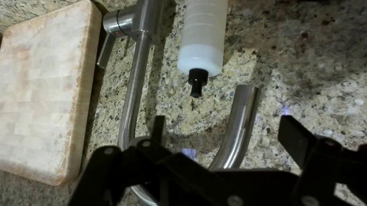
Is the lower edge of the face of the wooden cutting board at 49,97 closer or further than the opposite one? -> Closer.
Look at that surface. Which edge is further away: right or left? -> Left.
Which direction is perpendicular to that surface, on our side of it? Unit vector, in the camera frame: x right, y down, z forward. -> (-0.47, -0.18, -0.87)
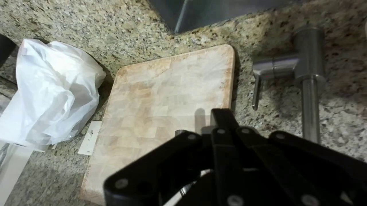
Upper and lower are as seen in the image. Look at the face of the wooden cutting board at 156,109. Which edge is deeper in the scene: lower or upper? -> Upper.
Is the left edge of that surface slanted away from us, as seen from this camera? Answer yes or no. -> Yes.
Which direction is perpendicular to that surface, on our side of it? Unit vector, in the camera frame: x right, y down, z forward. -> (-0.53, -0.38, -0.76)
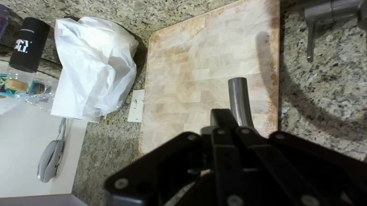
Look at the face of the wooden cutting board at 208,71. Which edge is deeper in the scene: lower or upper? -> Upper.
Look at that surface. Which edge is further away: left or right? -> Left.
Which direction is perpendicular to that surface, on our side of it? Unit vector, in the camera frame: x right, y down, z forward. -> (-0.66, -0.15, -0.73)
